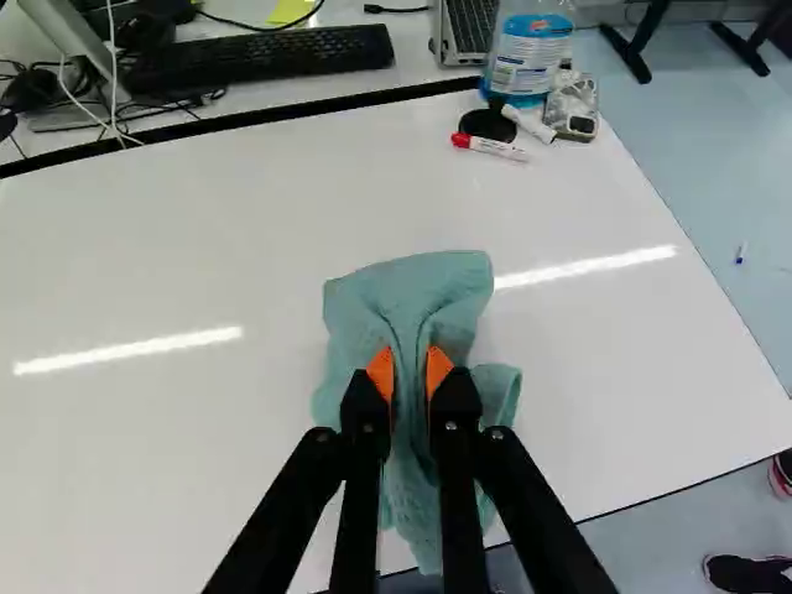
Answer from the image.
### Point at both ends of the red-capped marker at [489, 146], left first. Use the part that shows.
[450, 137] and [528, 156]

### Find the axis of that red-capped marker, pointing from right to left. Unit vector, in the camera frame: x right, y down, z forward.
x=-0.93, y=-0.31, z=0.20

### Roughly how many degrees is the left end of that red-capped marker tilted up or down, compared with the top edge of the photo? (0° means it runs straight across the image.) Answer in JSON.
{"direction": "up", "degrees": 14}

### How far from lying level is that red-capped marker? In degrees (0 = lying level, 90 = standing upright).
0°

